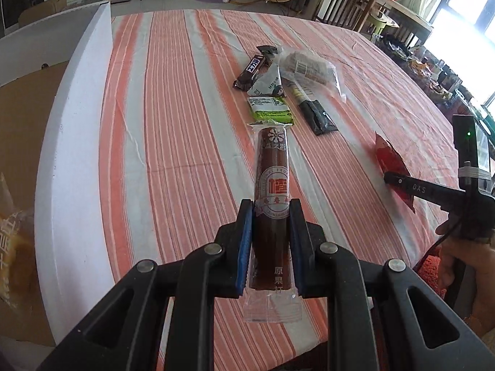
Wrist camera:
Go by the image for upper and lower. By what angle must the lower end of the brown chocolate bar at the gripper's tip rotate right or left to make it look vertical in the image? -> 0 degrees
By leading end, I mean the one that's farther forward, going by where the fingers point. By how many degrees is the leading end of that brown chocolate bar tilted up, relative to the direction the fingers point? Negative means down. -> 42
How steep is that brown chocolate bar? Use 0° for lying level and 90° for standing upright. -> 6 degrees
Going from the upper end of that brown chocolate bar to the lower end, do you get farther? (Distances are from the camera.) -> No
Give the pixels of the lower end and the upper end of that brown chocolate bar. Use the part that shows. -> 271,290 and 272,127
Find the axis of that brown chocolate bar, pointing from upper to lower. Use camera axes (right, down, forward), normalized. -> x=-0.06, y=0.92, z=-0.38
